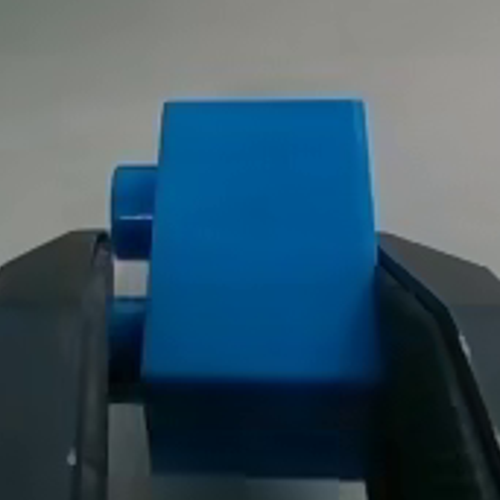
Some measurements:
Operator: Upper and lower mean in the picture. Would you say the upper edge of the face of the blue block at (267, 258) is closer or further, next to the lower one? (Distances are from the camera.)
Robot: Further
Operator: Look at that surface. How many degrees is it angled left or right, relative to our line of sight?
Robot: 2 deg right
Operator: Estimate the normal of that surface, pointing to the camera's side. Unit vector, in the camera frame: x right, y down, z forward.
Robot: (0.01, -0.63, -0.78)
